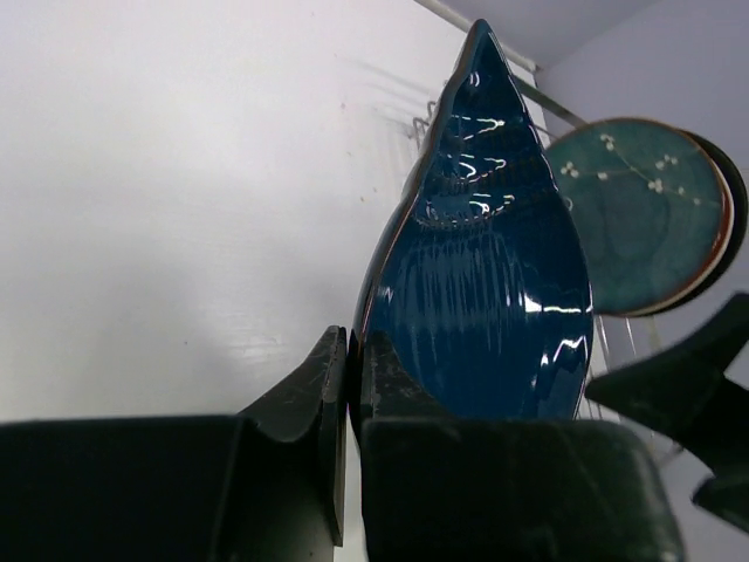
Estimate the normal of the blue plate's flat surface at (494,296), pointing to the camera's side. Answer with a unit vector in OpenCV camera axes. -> (0.50, -0.05, -0.86)
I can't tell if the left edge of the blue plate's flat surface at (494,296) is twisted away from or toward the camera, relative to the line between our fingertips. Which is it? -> Toward the camera.
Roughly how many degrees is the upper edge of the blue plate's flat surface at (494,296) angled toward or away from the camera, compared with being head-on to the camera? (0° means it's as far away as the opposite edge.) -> Away from the camera by 2 deg.
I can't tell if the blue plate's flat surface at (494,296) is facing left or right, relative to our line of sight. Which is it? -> Right.
